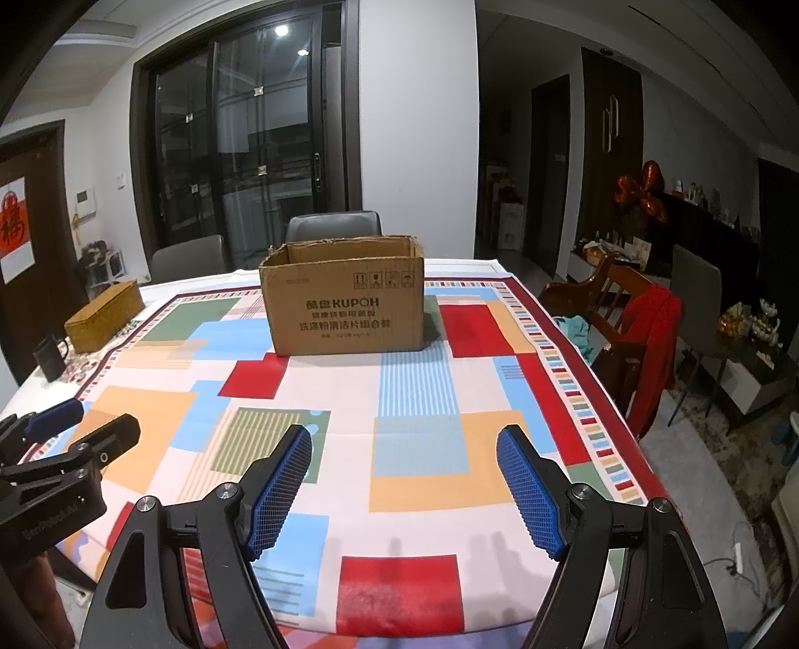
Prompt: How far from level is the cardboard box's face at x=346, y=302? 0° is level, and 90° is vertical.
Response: 89 degrees

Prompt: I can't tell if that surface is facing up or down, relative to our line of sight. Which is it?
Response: down

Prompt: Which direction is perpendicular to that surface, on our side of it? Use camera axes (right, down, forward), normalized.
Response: (0.04, 0.48, -0.88)

